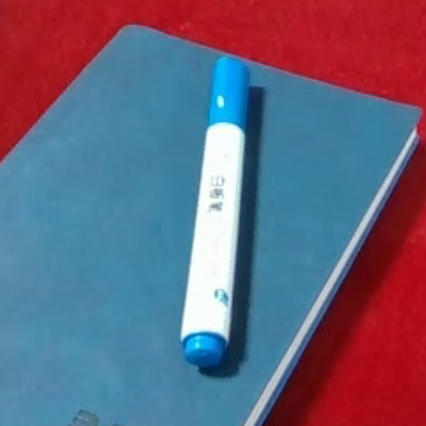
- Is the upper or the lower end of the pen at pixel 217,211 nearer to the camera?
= The lower end.
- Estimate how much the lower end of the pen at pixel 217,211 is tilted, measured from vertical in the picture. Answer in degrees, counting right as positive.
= -6
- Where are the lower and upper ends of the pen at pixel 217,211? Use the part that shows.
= 200,366 and 234,58
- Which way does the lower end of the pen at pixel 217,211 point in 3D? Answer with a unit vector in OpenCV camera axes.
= [-0.09, 0.78, -0.62]
